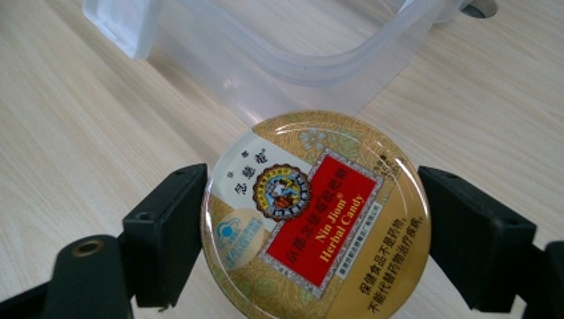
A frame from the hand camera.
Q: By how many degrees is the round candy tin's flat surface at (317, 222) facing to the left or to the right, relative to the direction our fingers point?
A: To the left by 1 degree
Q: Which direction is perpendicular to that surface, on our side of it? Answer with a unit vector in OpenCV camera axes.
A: (0.00, -0.22, -0.98)
